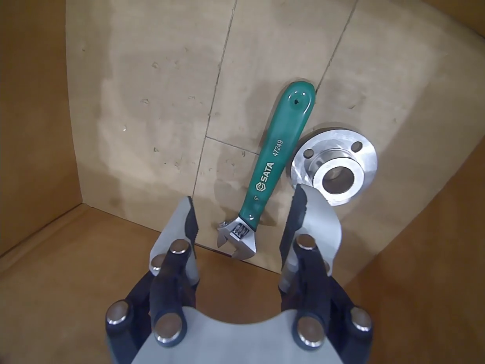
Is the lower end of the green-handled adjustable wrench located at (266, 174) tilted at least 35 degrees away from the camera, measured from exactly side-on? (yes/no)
no
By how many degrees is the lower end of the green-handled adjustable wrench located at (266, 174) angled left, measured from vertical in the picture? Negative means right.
24
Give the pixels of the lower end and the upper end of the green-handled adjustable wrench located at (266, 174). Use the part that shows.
(229, 256) and (306, 81)
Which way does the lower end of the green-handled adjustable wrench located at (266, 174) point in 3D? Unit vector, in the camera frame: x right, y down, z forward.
[-0.33, 0.85, 0.40]
